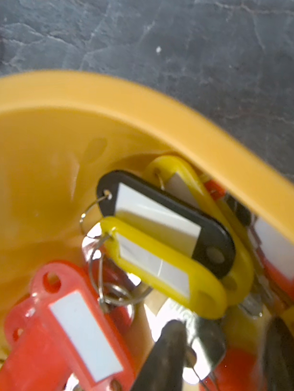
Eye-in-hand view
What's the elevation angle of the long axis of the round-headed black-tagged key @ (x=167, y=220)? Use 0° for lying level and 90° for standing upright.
1 degree

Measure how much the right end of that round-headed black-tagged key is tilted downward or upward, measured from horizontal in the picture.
downward by 30 degrees

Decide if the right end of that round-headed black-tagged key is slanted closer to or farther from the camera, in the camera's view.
closer to the camera

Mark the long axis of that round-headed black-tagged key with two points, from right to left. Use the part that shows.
(x=235, y=258) and (x=99, y=181)

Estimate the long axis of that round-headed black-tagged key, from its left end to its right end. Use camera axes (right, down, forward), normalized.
(0.82, 0.44, -0.37)

